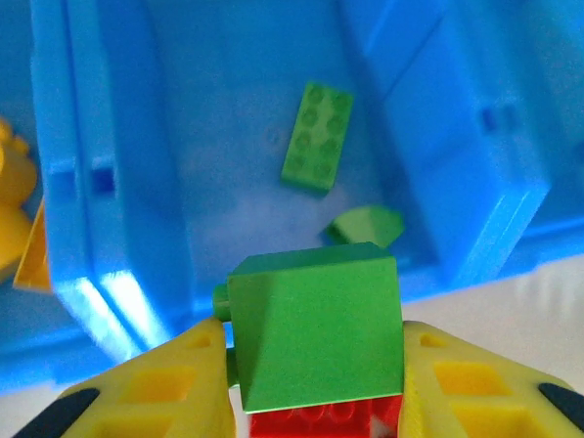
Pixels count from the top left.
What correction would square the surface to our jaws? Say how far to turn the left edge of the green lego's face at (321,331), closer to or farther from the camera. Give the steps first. Normal (right, down, forward): (-0.05, 0.01, -1.00)
Line between the fingertips: (1.00, -0.01, -0.07)
Result: Turn it farther from the camera by 1 deg
